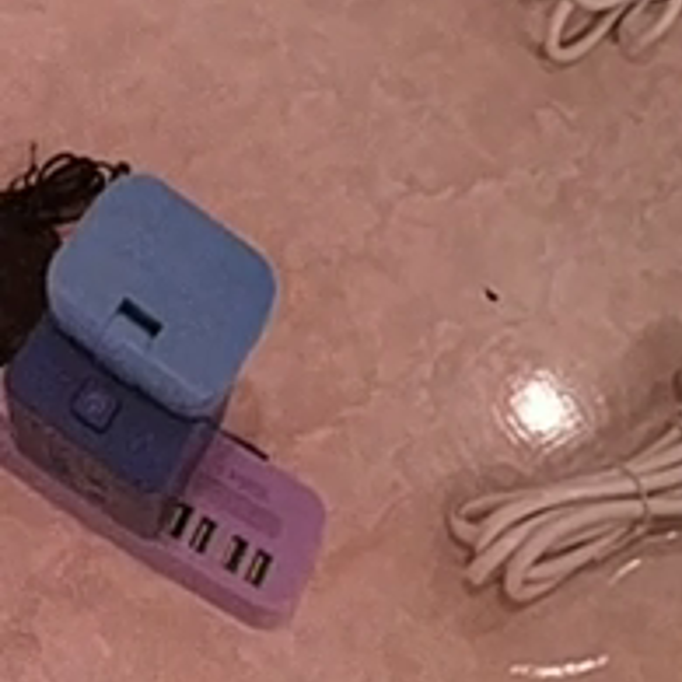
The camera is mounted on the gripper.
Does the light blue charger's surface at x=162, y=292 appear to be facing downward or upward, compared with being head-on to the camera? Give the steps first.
Normal (right, down, forward): (0.20, -0.37, -0.91)
Result: Upward.
